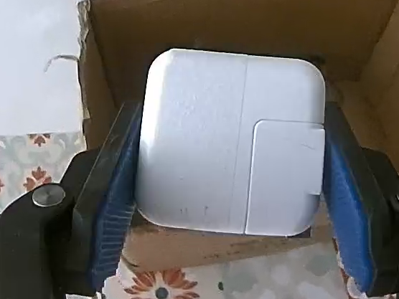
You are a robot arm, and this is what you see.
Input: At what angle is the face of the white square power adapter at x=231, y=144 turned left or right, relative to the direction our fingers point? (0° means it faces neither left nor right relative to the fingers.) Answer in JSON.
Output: {"direction": "none", "degrees": 0}
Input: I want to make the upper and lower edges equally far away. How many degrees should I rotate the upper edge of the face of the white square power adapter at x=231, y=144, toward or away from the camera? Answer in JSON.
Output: {"turn": "toward", "degrees": 1}
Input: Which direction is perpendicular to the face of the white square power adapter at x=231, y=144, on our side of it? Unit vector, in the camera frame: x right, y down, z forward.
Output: (-0.05, 0.00, -1.00)
